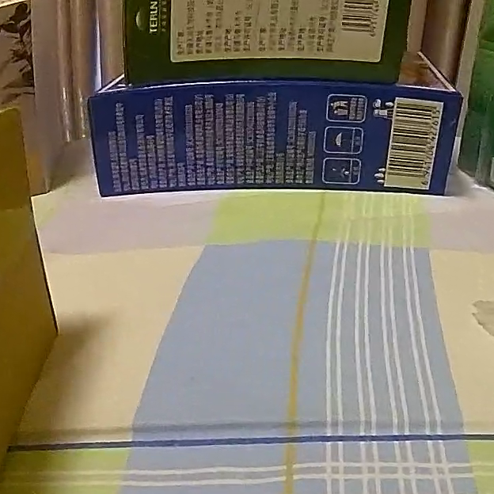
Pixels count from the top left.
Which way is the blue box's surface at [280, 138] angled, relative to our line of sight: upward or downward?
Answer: down
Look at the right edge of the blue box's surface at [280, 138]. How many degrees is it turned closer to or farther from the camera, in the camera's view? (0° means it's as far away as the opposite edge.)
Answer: closer by 3 degrees
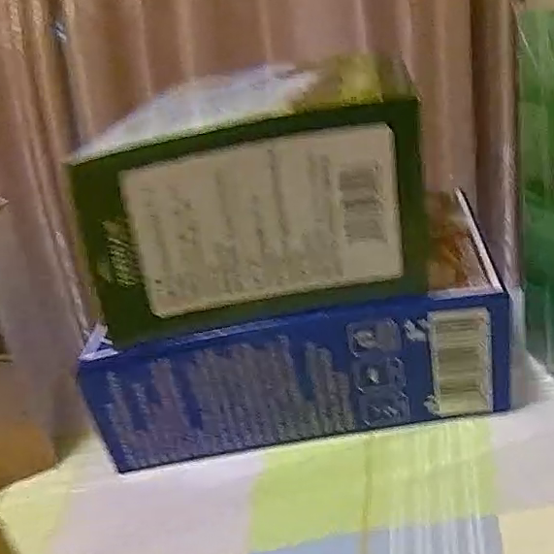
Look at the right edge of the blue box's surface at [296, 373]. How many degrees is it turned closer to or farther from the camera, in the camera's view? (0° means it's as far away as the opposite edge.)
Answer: closer by 3 degrees
